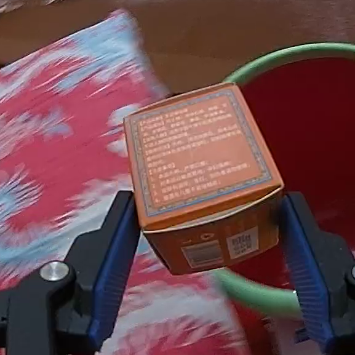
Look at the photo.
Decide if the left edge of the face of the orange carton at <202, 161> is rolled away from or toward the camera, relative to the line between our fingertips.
away from the camera
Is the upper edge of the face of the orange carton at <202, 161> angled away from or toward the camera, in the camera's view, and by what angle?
away from the camera by 34°
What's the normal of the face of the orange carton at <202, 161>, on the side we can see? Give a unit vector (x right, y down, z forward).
[-0.22, -0.52, -0.82]
